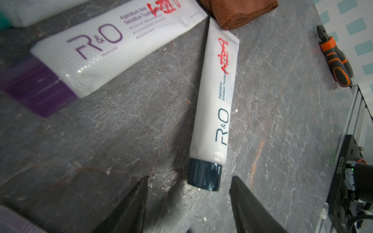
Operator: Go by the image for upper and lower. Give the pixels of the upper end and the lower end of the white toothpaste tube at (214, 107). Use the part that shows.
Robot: (224, 18) and (204, 189)
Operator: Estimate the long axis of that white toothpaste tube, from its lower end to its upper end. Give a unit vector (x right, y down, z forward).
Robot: [0.19, -0.94, 0.30]
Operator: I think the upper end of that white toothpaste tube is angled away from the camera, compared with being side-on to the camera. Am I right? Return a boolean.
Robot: True
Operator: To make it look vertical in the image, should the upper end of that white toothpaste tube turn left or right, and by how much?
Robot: Turn it 7° left
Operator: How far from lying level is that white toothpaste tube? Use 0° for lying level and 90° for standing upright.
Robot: 3°
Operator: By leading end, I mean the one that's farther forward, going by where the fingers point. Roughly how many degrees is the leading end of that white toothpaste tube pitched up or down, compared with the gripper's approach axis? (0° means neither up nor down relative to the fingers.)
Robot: 44° up
